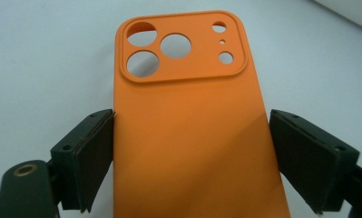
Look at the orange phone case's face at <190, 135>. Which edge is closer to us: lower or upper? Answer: the lower edge
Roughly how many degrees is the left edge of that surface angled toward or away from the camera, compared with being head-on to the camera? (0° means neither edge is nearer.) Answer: 6 degrees toward the camera
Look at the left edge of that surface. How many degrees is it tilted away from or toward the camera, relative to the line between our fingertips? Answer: 0 degrees
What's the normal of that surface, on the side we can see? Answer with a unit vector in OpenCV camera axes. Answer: [0.05, -0.29, -0.96]
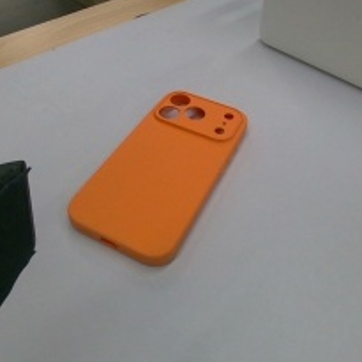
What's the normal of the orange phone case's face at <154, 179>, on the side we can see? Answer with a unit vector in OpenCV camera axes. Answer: [0.04, -0.64, -0.77]
